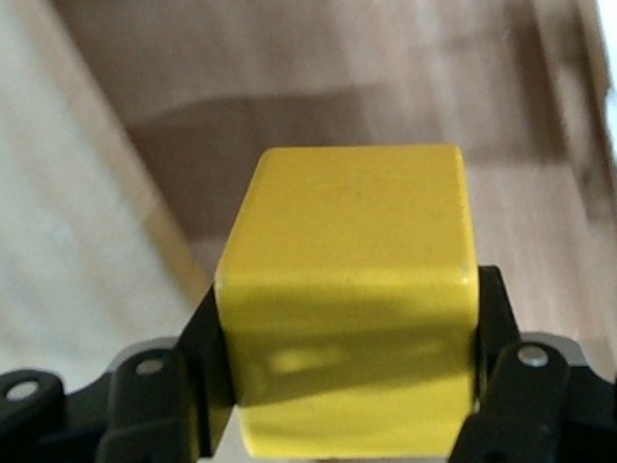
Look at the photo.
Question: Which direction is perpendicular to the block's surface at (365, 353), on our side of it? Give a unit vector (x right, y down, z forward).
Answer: x=-0.13, y=0.57, z=-0.81

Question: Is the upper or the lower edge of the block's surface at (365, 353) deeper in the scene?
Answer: the lower edge

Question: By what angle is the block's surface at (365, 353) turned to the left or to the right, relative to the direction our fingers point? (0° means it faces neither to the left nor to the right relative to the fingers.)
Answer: to the left by 1 degree

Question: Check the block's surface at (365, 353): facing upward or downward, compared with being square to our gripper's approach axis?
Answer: downward

